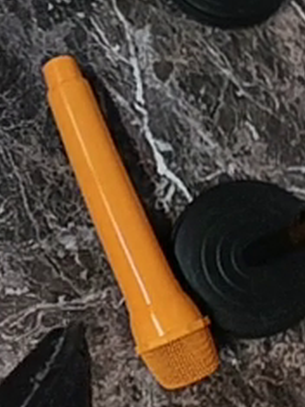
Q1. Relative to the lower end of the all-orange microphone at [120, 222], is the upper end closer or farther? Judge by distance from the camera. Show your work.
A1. Ends: upper [57, 56]; lower [193, 384]
Axis, lower to upper (right, down, forward): x=-0.38, y=-0.89, z=0.25
Result: Farther.

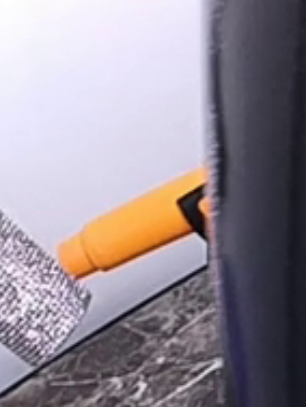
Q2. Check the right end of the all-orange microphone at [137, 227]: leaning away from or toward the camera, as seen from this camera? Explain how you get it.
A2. Ends: right [213, 190]; left [62, 266]
Axis, left to right (right, down, forward): x=0.85, y=-0.40, z=-0.35
Result: Toward.

